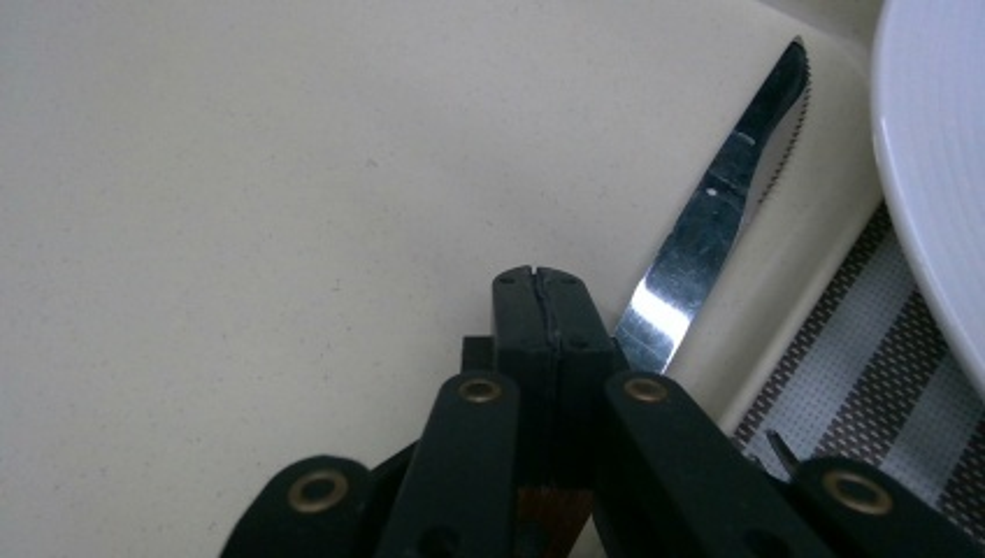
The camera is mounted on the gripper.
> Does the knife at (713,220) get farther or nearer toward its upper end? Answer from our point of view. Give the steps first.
Ends: upper (813,45); lower (629,366)
Axis, lower to upper (right, down, forward): [0.56, -0.79, 0.27]
Result: farther
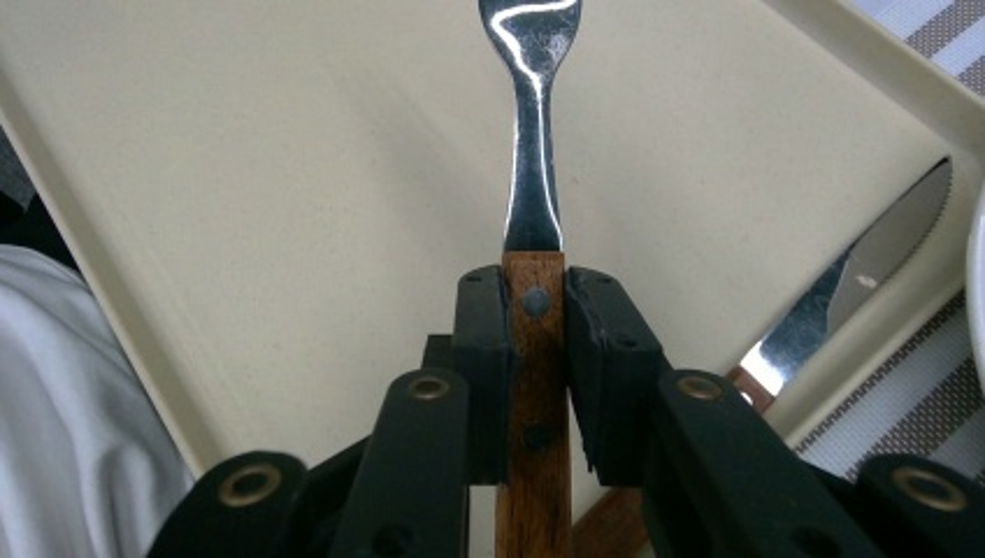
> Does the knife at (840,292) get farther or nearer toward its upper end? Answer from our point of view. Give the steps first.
Ends: upper (964,166); lower (739,395)
Axis, lower to upper (right, down, forward): [0.75, -0.64, 0.17]
Result: farther
